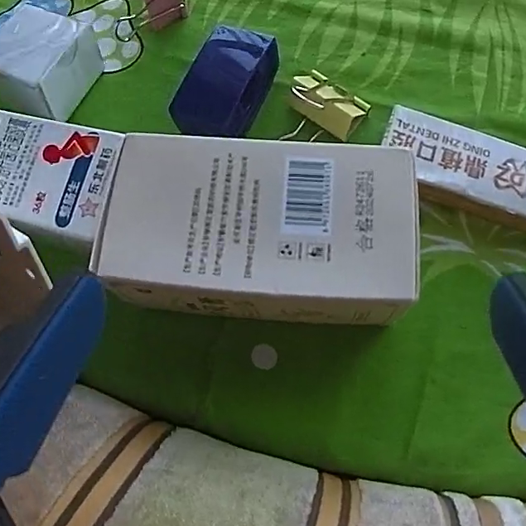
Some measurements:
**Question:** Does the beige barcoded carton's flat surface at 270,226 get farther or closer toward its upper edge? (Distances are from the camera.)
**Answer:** farther

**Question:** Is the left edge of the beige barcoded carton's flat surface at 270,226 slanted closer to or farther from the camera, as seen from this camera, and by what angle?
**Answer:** farther by 3°

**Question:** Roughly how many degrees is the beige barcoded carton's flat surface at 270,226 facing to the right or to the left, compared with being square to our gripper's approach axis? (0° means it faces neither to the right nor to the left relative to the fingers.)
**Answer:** left by 1°

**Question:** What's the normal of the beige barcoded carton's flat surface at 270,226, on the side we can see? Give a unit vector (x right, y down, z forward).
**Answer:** [-0.07, -0.24, -0.97]

